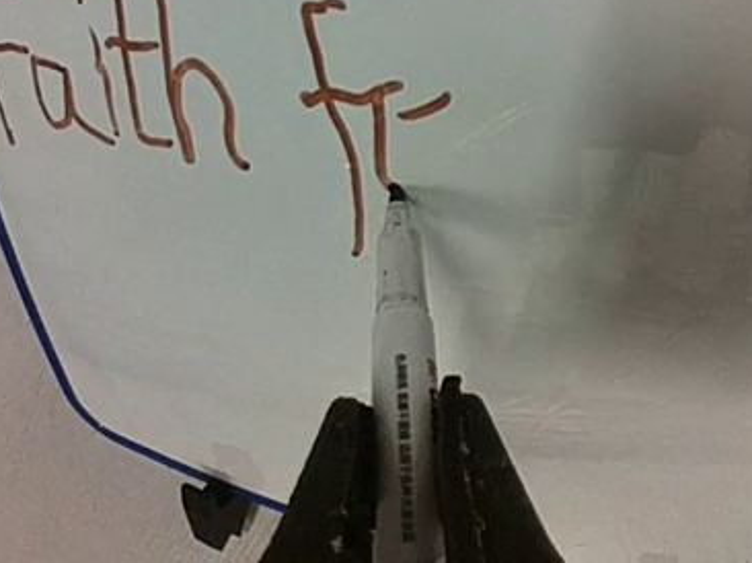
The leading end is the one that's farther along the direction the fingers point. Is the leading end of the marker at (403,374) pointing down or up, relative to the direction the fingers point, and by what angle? 5° down.
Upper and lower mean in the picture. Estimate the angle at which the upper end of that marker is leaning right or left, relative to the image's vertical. 2° left.
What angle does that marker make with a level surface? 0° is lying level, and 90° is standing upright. 33°.
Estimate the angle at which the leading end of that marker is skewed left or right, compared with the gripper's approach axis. 1° left.
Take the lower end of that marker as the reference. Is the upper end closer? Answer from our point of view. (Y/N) N
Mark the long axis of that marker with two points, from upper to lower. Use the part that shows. (398,185) and (409,562)
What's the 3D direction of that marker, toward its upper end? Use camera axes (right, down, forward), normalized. (0.01, -0.62, 0.79)
